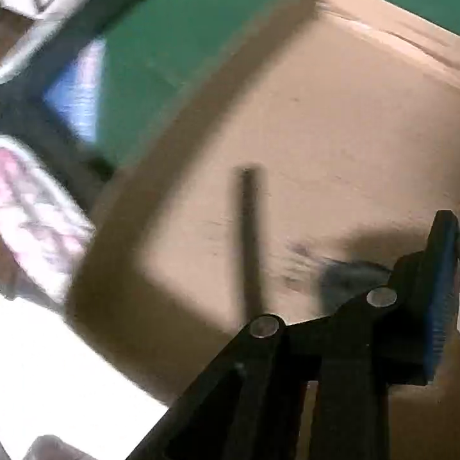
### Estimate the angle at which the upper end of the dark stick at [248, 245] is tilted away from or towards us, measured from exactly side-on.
20° away from us

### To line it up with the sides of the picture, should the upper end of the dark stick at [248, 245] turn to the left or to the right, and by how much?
turn it 2° to the right

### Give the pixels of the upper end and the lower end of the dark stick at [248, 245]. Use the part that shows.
[249, 167] and [254, 322]

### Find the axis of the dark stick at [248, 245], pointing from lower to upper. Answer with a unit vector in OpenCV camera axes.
(0.04, -0.93, 0.37)

